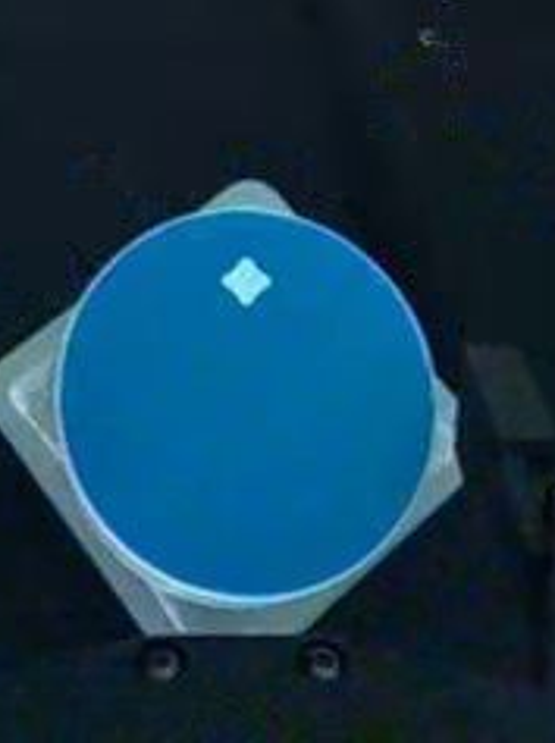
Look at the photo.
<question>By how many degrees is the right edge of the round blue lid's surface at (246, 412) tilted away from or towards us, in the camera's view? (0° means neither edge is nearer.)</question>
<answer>4° away from us.</answer>
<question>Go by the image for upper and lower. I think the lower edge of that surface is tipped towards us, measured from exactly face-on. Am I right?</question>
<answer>Yes.</answer>
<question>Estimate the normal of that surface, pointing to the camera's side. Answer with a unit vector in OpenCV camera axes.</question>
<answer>x=0.09, y=-0.26, z=-0.96</answer>
